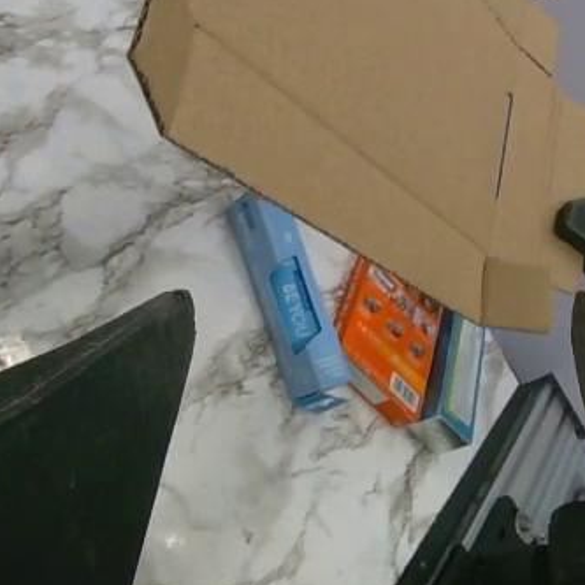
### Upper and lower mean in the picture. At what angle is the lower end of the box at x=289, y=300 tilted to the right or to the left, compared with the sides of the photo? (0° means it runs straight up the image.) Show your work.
Ends: lower x=327, y=409; upper x=251, y=192
Result: right by 19°

